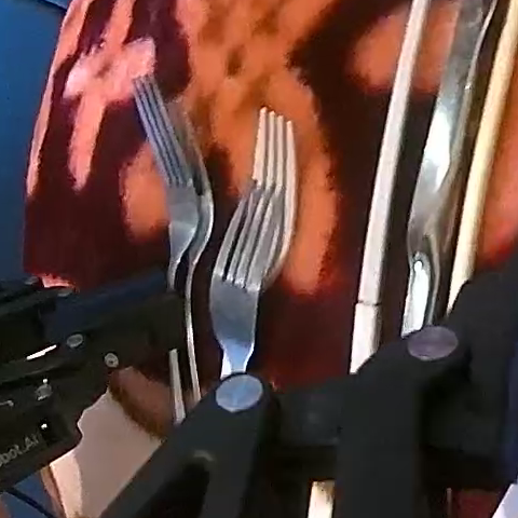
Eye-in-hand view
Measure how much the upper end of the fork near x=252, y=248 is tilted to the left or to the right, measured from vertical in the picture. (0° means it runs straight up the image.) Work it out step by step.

Ends: upper x=294, y=120; lower x=221, y=377
Result: to the right by 16°

